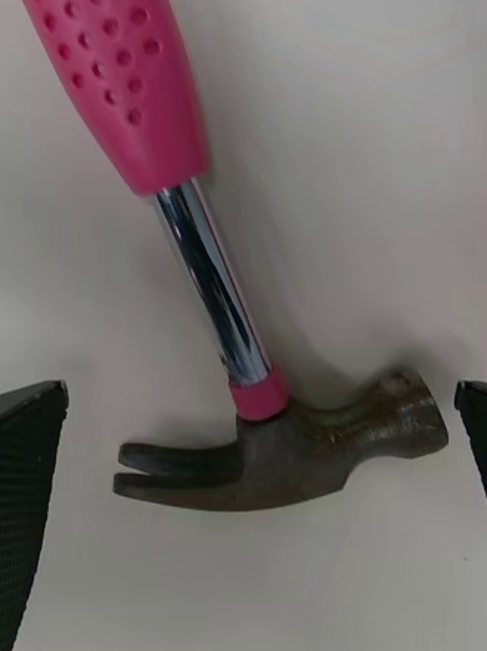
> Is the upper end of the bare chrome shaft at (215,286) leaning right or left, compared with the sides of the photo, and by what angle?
23 degrees left
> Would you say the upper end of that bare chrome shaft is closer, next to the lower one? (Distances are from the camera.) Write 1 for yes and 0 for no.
1
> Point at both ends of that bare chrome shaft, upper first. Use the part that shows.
(173,185) and (256,384)
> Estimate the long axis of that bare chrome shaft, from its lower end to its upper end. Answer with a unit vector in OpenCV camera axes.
(-0.35, -0.85, -0.40)
